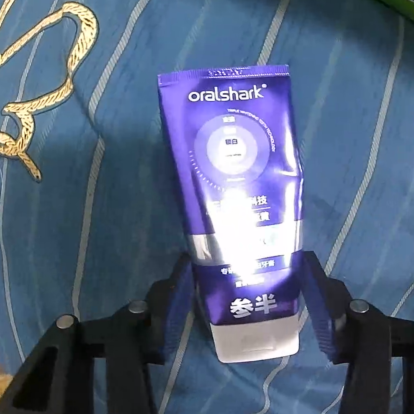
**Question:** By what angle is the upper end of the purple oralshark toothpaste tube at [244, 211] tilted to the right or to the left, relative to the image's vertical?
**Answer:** 6 degrees left

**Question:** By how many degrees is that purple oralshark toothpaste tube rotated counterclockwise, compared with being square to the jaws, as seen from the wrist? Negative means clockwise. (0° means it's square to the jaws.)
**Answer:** 6

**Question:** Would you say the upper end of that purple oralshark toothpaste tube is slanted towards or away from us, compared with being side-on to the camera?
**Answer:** towards

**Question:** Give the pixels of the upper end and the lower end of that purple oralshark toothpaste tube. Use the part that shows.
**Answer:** [229, 63] and [261, 358]

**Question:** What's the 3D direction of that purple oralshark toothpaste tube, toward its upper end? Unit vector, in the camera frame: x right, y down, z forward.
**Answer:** x=-0.14, y=-0.96, z=-0.26

